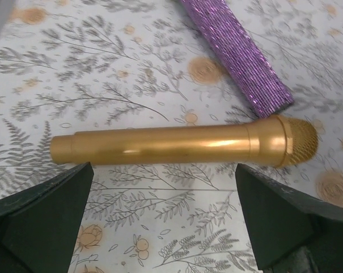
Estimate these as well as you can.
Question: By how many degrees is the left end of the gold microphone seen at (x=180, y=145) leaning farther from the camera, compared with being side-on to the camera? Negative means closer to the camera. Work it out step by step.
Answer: Ends: left (x=50, y=149); right (x=318, y=141)
Axis, right to left (right, down, forward): x=-1.00, y=0.03, z=-0.01
Result: -4

